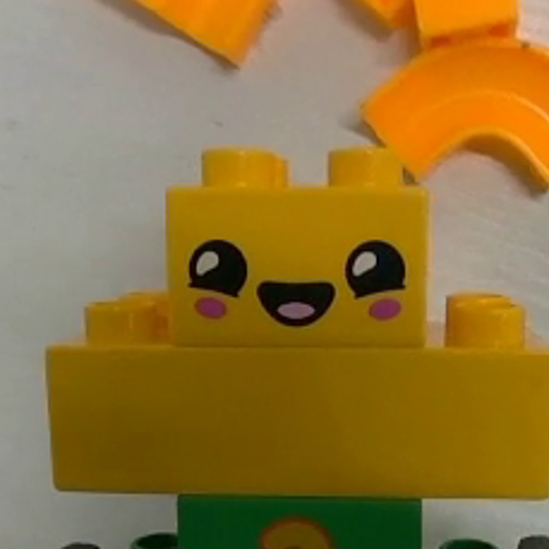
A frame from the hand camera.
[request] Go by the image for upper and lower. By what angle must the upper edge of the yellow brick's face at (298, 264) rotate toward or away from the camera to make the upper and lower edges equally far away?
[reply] Turn it 1° toward the camera
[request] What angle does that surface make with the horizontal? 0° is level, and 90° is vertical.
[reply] 3°
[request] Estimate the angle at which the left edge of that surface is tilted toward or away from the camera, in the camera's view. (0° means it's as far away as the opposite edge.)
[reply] 6° away
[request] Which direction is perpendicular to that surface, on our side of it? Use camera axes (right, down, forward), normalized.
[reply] (-0.13, 0.00, -0.99)
